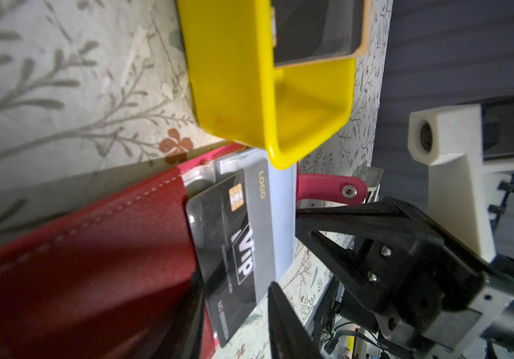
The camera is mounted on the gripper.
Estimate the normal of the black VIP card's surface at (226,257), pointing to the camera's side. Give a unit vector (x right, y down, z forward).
x=0.80, y=0.16, z=-0.58
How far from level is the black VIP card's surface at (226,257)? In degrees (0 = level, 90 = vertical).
2 degrees.
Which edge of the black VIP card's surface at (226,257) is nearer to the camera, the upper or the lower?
Upper.
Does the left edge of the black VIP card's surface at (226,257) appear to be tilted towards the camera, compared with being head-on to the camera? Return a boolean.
True
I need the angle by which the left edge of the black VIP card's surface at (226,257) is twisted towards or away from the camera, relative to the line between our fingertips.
Towards by 46 degrees.
